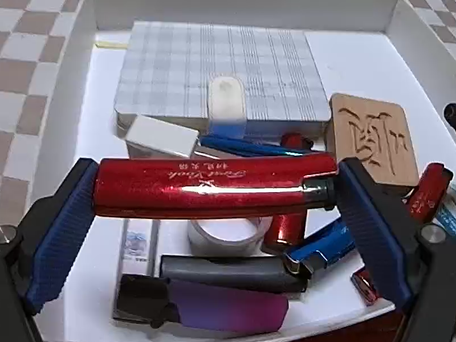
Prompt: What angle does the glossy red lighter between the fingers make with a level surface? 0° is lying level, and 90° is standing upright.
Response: 4 deg.

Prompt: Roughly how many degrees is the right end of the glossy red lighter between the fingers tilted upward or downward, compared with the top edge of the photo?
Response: Up by 2 deg.

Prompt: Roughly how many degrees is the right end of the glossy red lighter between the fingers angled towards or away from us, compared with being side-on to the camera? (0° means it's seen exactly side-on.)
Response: Away by 5 deg.

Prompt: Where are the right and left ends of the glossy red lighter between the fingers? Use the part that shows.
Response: [337, 180] and [93, 189]

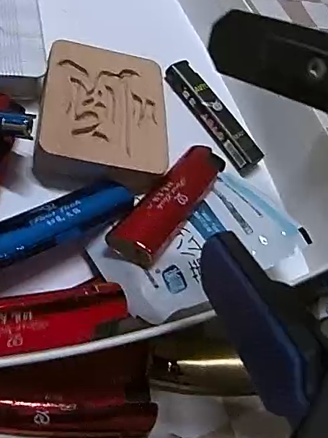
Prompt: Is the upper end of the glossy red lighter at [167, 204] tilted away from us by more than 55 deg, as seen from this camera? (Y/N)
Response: N

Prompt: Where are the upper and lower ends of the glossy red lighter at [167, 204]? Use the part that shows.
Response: [210, 150] and [122, 257]

